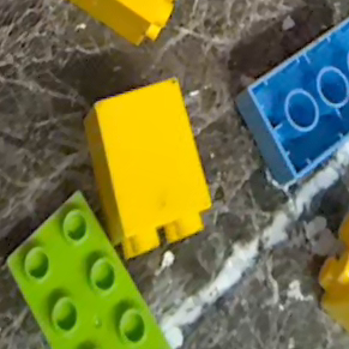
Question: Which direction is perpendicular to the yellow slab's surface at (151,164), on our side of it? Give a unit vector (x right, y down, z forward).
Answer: (0.23, -0.12, -0.97)

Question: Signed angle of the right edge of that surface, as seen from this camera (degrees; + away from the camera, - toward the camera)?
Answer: 12

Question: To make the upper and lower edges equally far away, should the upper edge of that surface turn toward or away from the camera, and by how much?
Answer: turn it toward the camera by 7°

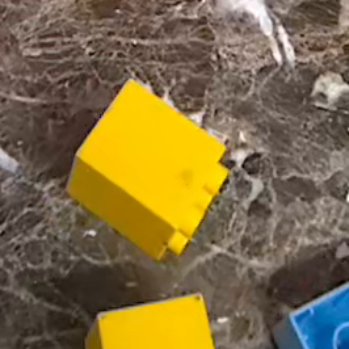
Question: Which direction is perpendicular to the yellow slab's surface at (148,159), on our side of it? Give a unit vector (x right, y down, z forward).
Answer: (0.20, -0.34, -0.92)

